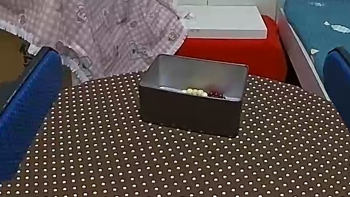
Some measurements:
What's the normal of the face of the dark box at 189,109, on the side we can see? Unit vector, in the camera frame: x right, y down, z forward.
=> x=-0.29, y=0.58, z=-0.76
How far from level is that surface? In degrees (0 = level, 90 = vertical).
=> 89 degrees.
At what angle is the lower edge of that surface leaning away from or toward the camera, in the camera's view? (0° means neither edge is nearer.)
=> Away from the camera by 39 degrees.
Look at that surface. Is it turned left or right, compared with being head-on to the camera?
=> Left.
